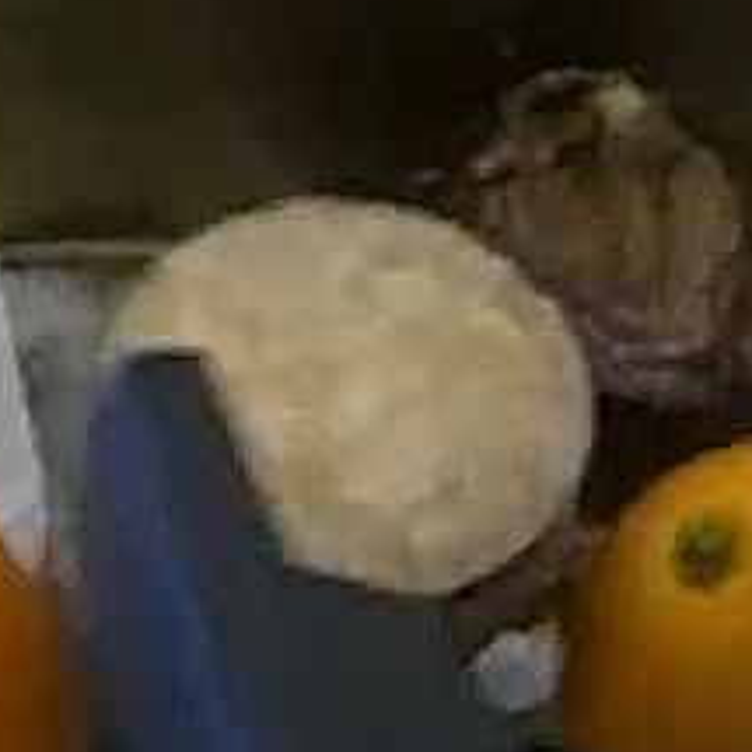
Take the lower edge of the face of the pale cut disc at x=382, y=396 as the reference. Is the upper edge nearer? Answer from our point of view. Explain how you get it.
Normal (right, down, forward): x=0.14, y=-0.55, z=-0.82
Result: no
